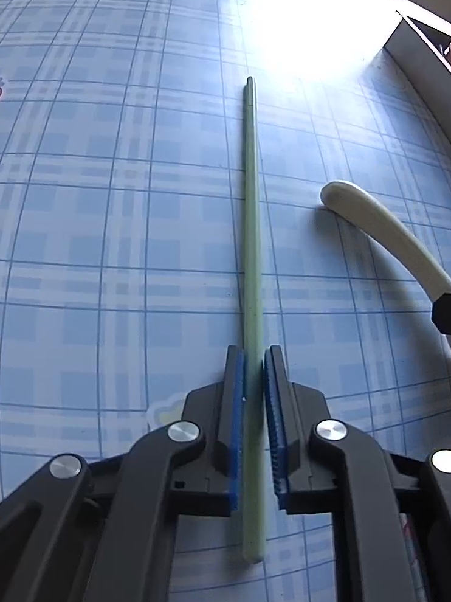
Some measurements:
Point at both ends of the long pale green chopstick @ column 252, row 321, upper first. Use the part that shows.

column 249, row 76 and column 254, row 562

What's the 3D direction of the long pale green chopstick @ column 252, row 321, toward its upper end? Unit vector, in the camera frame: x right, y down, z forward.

[0.02, -0.92, 0.38]

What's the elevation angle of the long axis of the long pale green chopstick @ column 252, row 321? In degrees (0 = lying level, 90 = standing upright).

3 deg

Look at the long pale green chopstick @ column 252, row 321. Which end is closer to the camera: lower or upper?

lower

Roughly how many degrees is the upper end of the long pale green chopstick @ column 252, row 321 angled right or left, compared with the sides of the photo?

1 deg left

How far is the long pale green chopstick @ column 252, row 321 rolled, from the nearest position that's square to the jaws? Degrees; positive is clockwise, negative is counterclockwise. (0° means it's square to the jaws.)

0

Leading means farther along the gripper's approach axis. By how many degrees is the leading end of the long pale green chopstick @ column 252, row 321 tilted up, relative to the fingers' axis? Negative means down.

47

